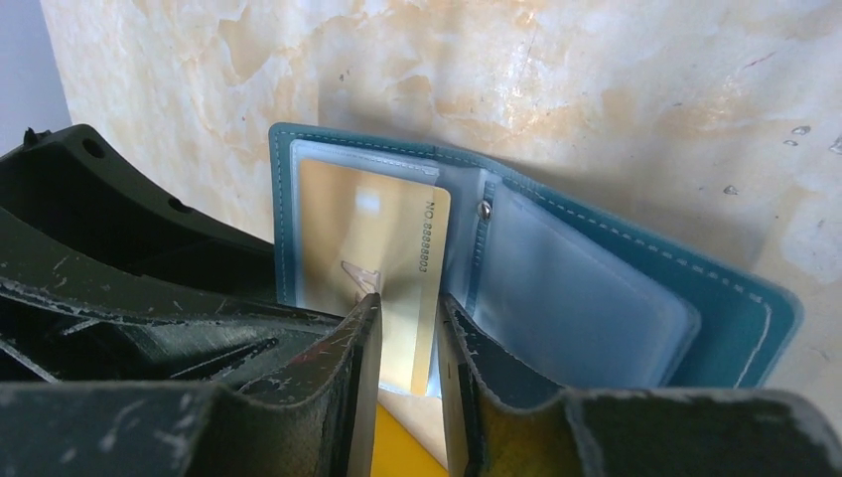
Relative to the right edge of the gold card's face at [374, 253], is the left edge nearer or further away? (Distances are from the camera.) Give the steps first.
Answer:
Normal (right, down, forward): x=-0.32, y=0.39, z=-0.87
Result: Further away.
